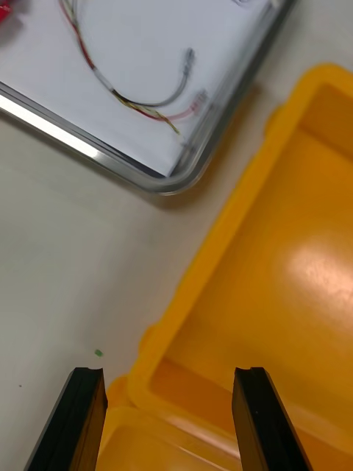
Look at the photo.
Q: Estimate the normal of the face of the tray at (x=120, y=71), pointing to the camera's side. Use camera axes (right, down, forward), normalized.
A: x=0.09, y=0.04, z=-1.00
